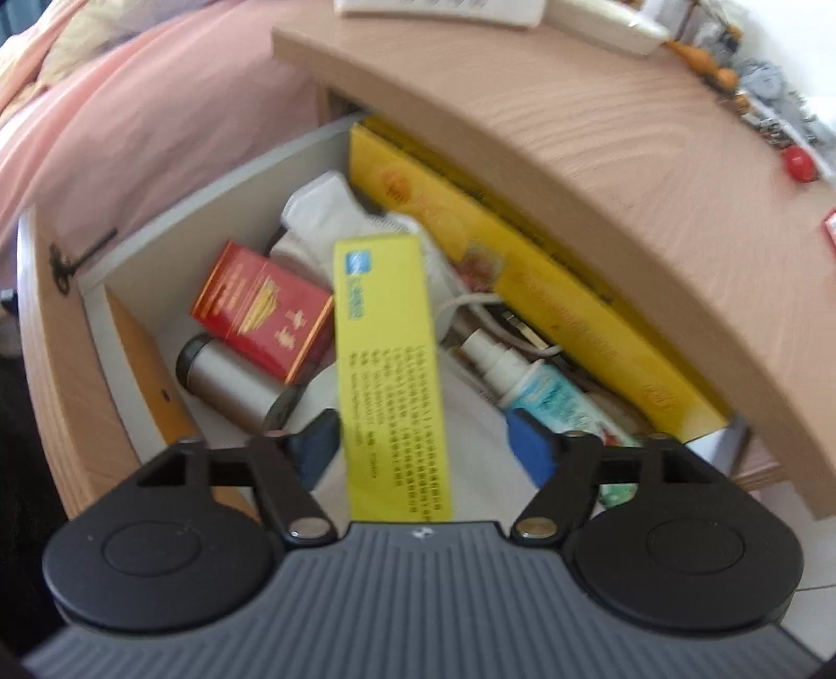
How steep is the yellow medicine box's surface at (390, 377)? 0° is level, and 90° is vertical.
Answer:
5°.
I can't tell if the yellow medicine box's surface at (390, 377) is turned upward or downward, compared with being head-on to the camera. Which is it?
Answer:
Up.
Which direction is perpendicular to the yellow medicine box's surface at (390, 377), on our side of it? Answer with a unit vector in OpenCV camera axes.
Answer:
(0.04, -0.36, -0.93)
